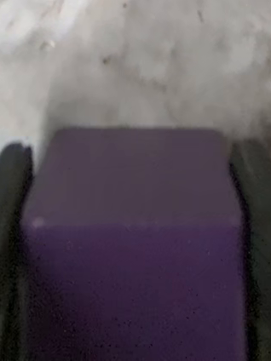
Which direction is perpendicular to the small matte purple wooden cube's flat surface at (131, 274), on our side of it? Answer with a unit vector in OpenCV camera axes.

[0.01, 0.45, -0.89]

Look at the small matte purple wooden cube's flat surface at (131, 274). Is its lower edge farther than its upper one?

Yes

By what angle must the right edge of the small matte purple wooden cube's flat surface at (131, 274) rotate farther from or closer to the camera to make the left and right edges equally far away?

0 degrees

